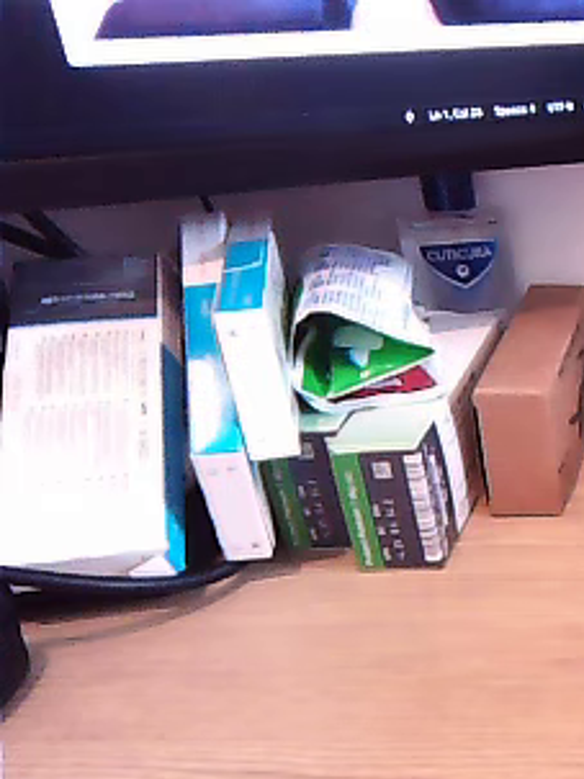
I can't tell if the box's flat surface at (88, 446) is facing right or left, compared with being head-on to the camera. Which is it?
Left

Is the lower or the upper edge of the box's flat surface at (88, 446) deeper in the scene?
Upper

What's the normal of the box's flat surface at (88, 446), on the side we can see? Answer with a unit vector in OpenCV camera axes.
[-0.26, -0.65, -0.72]

